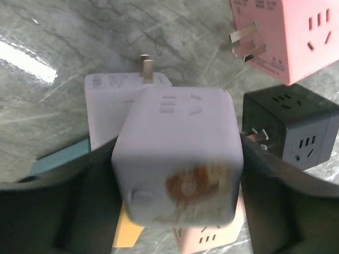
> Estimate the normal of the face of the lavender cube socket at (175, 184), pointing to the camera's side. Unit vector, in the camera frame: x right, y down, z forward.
(-0.11, 0.50, -0.86)
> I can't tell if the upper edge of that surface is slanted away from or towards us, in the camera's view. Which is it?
towards
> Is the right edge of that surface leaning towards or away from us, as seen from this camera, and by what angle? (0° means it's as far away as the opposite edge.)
towards by 7°
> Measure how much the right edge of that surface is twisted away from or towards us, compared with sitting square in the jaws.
towards by 1°
